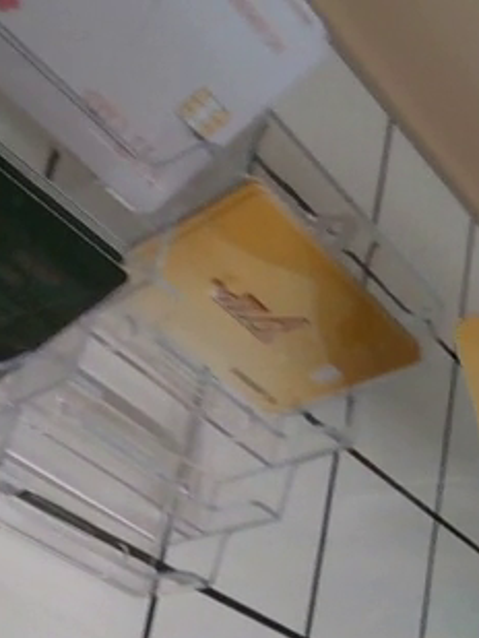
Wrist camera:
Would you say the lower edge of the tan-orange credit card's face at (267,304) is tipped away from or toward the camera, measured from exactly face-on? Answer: away
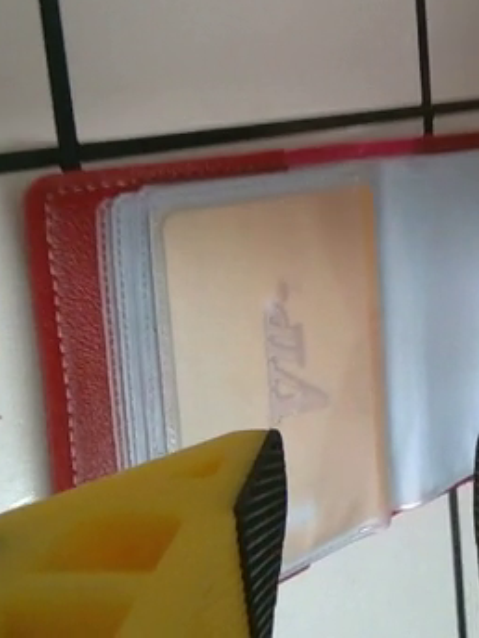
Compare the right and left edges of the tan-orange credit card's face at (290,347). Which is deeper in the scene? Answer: right
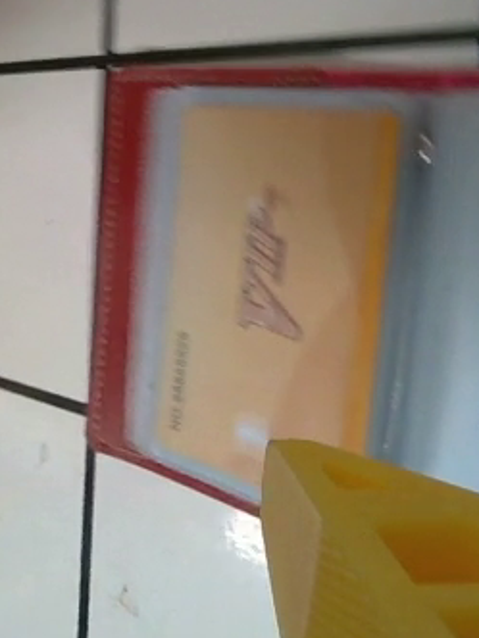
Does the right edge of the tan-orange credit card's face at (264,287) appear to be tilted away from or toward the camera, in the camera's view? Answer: toward
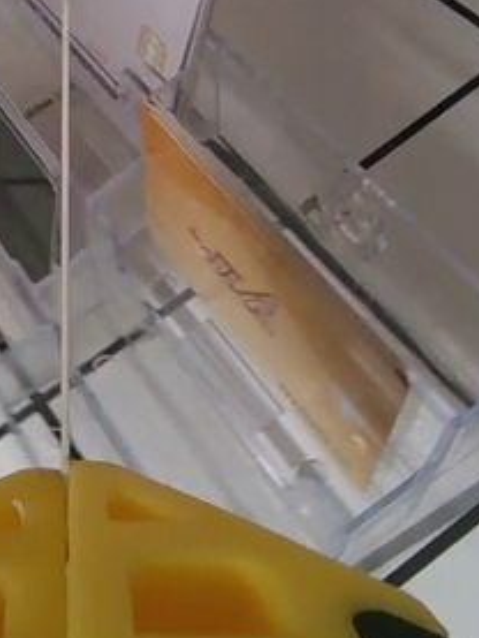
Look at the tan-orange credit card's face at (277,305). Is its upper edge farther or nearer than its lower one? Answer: nearer
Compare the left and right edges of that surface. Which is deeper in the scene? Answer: left
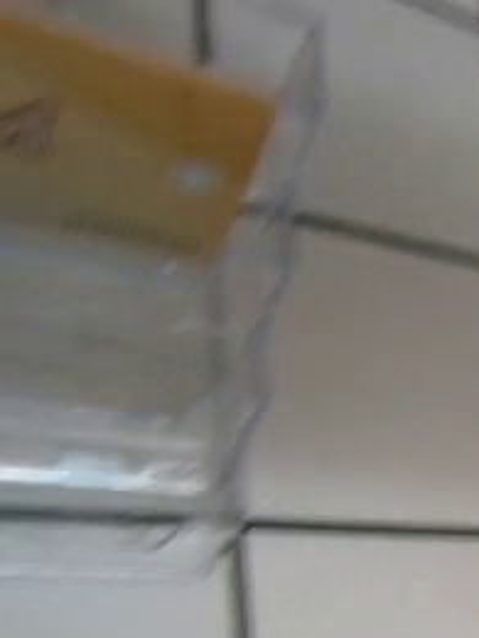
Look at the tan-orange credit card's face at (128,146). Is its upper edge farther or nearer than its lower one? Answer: nearer
